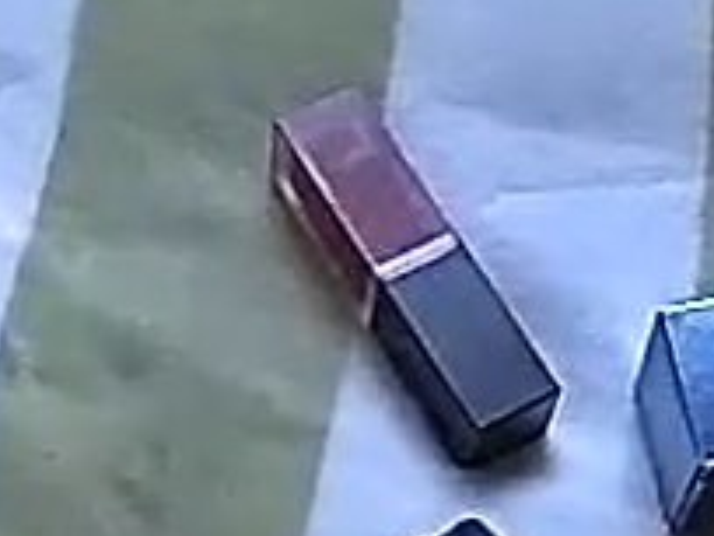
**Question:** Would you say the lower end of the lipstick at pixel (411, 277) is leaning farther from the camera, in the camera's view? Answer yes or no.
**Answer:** No.

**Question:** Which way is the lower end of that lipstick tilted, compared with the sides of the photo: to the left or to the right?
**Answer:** Right.

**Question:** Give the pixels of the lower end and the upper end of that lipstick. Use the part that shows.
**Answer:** (524, 450) and (298, 105)

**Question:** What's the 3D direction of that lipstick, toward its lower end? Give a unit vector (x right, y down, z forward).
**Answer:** x=0.50, y=0.77, z=-0.40

